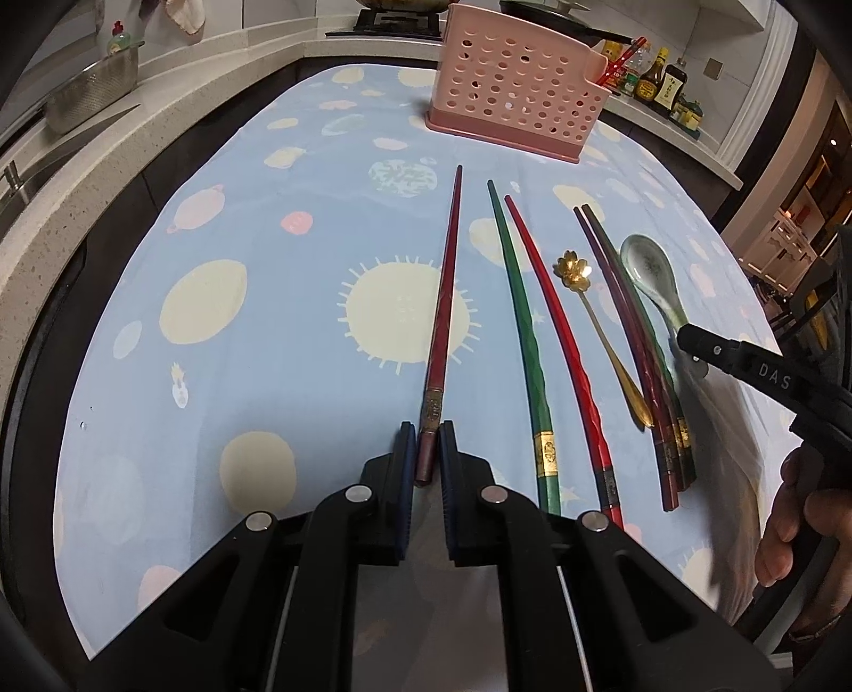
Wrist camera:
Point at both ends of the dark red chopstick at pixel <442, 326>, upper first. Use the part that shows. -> <459, 165> and <422, 487>
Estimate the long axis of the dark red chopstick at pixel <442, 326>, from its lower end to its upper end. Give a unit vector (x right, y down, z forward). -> [0.12, -0.84, 0.53]
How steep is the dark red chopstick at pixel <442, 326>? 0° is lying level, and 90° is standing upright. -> 1°
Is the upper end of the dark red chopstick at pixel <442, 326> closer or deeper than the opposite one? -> Deeper
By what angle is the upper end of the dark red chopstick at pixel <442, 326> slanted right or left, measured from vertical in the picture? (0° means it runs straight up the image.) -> 7° right
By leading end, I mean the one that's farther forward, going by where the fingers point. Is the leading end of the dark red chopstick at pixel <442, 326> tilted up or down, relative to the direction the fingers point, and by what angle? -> 42° up
